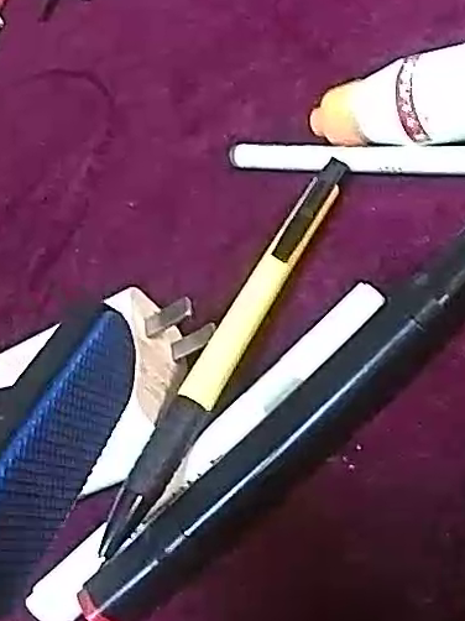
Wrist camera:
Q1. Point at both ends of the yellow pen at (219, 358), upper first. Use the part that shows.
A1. (340, 161) and (103, 554)

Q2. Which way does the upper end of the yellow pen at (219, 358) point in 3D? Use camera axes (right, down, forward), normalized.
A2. (0.48, -0.76, 0.43)

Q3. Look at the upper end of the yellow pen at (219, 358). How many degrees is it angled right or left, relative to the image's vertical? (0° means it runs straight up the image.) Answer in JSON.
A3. {"direction": "right", "degrees": 31}

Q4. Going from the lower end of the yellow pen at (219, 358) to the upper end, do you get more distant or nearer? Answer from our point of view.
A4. More distant.

